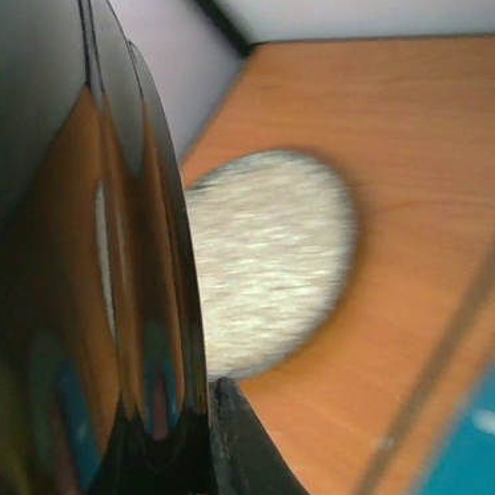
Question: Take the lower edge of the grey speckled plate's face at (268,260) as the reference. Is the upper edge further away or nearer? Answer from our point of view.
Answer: Further away

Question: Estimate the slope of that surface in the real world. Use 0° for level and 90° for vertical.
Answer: 3°

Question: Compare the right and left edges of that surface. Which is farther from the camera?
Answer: Left

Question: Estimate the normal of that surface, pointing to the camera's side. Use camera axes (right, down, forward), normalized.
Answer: x=-0.57, y=-0.46, z=-0.69

